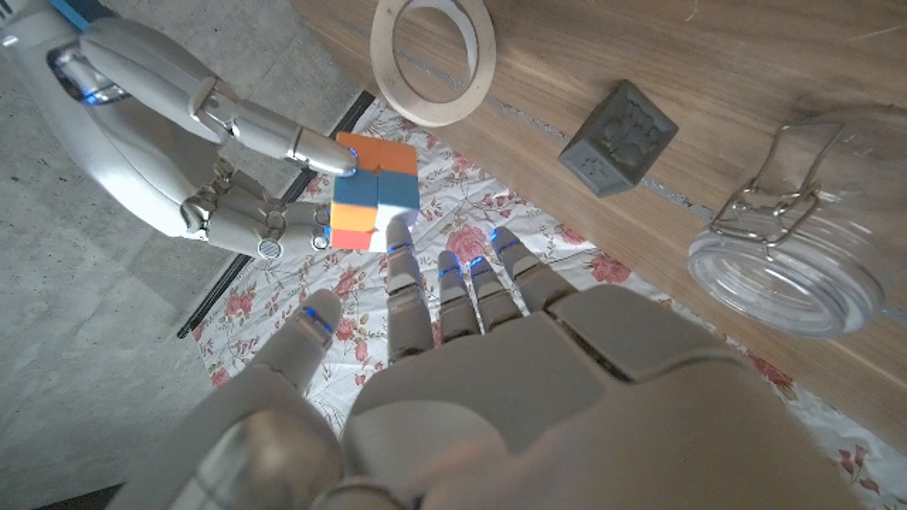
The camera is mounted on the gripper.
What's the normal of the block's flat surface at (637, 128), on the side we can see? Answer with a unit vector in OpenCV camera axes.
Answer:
(0.01, 0.00, -1.00)
